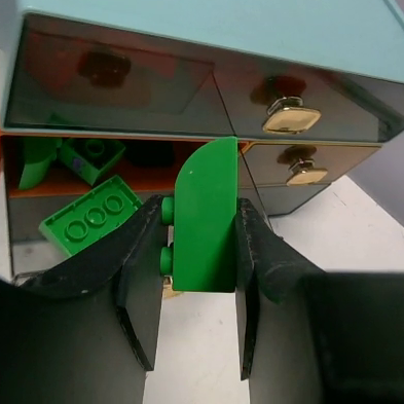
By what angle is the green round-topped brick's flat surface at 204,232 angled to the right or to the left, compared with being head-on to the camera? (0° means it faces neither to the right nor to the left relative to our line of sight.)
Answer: 1° left
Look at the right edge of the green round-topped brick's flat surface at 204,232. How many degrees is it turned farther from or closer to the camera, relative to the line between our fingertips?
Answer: 1° farther
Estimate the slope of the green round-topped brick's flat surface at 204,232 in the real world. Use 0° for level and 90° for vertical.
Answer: 38°
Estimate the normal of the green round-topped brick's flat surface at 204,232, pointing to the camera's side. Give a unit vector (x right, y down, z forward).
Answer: x=-0.02, y=-0.06, z=-1.00
